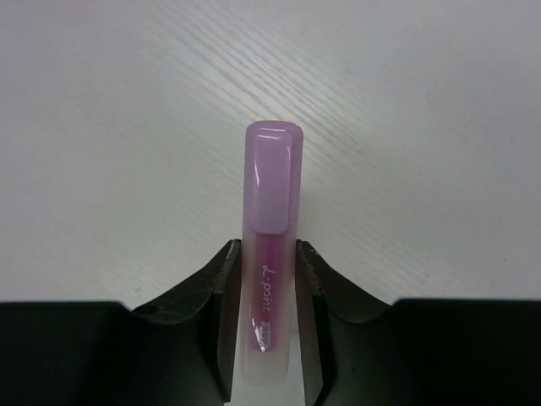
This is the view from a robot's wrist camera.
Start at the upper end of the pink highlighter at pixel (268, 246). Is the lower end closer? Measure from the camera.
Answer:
No.
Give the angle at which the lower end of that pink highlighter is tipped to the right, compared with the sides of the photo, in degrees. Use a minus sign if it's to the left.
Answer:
-2
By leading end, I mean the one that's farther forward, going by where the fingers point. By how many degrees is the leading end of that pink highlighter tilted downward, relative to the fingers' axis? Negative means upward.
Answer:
-55
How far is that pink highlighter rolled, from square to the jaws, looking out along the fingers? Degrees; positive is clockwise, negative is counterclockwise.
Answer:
3
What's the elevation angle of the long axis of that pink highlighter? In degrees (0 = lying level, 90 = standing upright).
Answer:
17°.
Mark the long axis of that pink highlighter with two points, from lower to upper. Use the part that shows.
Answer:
(264, 384) and (271, 121)
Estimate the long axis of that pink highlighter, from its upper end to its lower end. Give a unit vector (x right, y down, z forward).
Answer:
x=-0.03, y=0.97, z=0.25
